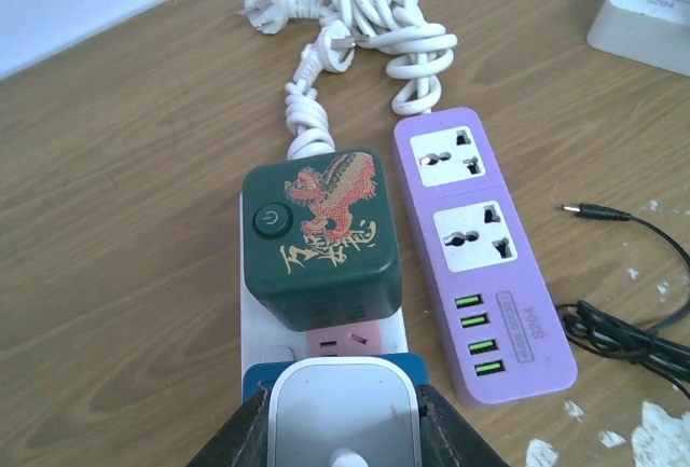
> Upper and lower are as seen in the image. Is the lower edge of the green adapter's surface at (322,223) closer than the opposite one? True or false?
true
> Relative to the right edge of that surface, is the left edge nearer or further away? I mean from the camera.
further away
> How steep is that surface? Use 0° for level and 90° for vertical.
2°
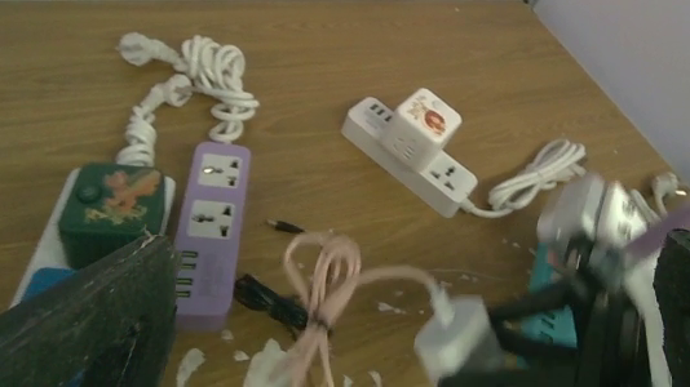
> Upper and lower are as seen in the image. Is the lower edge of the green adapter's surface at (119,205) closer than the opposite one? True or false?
true
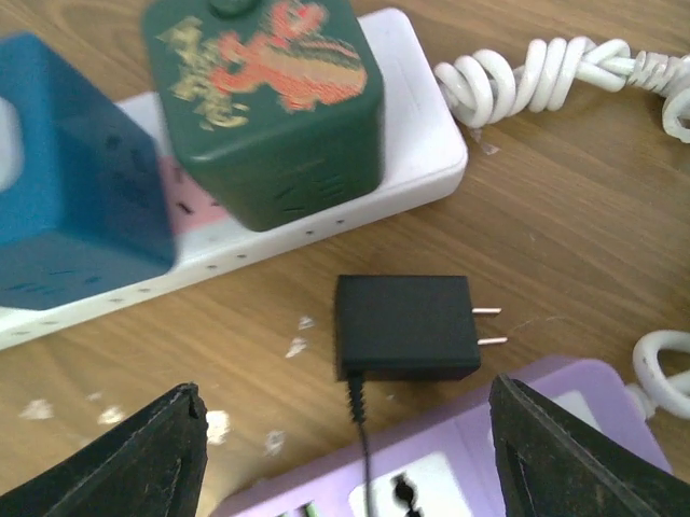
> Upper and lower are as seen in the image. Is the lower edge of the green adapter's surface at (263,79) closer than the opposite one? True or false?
true
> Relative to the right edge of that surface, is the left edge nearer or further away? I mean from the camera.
further away
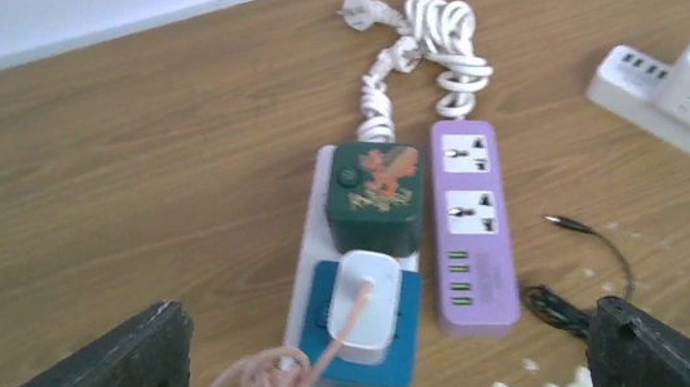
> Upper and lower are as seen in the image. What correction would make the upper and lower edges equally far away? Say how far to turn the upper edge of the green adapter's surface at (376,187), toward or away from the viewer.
turn it 28° toward the viewer
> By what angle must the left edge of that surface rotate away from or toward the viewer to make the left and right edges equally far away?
turn it 3° toward the viewer
